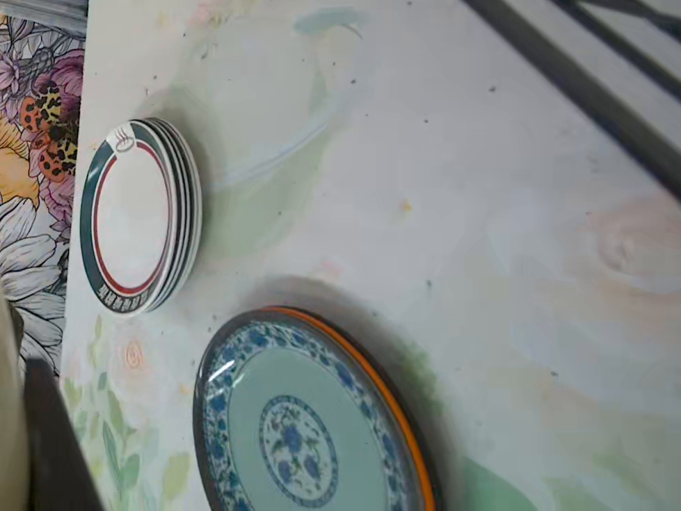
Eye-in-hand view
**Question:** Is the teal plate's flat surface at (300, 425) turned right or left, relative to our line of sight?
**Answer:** Left

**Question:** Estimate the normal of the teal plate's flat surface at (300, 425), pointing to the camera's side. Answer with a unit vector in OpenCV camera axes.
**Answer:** (-0.60, -0.05, -0.80)

